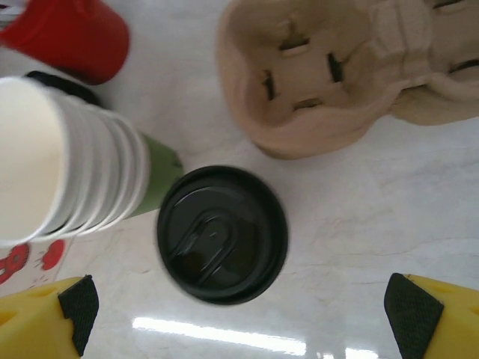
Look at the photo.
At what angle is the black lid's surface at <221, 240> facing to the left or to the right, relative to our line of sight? Left by 18 degrees.
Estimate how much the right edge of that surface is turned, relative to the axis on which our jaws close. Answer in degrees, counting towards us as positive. 14
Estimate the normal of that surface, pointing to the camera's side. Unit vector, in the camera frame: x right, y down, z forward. (-0.25, -0.03, -0.97)
